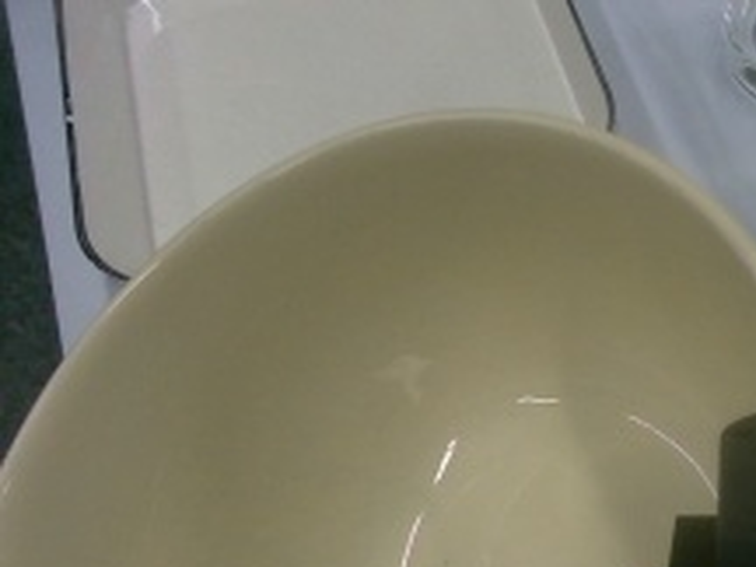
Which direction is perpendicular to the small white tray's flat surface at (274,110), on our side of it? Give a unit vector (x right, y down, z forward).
x=-0.32, y=-0.52, z=-0.79
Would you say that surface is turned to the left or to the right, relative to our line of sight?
to the left
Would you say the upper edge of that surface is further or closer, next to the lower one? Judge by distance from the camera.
further
